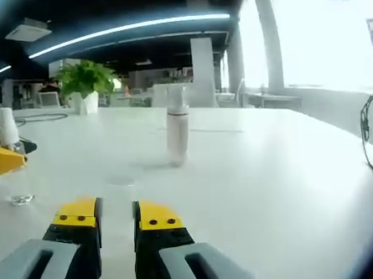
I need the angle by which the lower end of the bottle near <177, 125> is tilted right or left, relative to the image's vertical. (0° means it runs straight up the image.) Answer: 0 degrees.
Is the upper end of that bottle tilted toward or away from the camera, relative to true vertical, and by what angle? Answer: Toward by 2 degrees.
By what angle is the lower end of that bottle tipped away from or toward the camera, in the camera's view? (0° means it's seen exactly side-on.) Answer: Away by 14 degrees.
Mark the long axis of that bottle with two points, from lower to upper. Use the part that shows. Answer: <177, 165> and <176, 85>
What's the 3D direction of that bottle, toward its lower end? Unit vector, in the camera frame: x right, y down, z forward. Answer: (-0.02, 0.95, 0.30)
